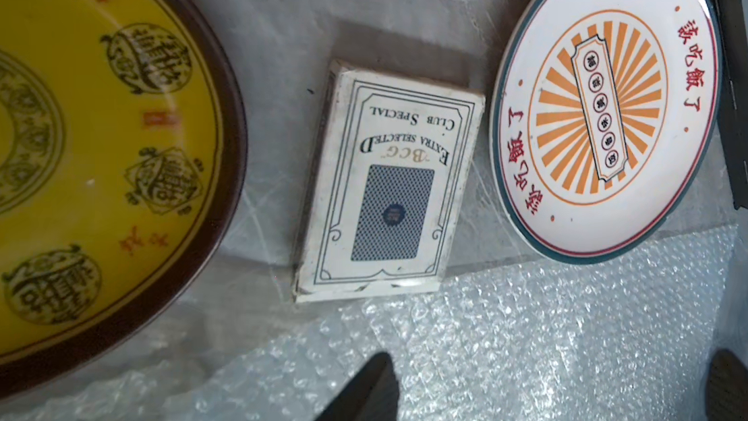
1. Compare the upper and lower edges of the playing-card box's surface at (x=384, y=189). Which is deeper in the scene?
lower
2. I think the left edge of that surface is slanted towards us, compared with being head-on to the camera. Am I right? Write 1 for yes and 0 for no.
1
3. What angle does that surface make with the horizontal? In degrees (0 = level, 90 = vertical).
0°
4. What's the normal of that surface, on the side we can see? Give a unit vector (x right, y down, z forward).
(0.25, 0.39, -0.88)
